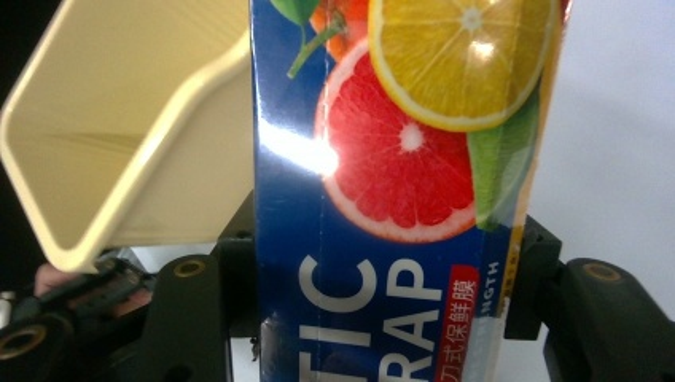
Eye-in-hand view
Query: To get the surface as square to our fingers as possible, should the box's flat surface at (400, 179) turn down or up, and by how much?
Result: Turn it 2° down
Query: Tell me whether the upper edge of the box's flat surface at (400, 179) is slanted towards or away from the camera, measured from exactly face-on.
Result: Towards the camera
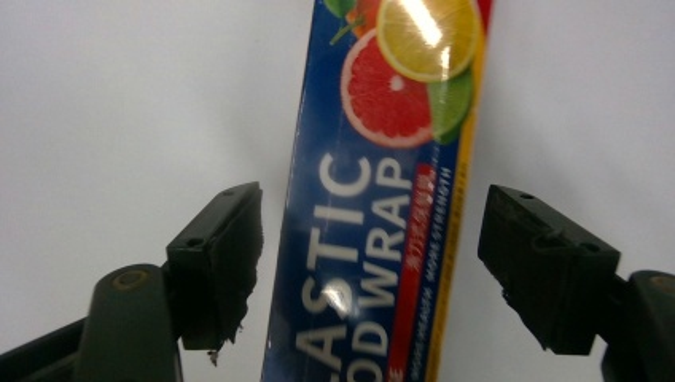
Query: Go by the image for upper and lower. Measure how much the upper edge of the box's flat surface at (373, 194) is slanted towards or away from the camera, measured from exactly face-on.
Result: 2° towards the camera
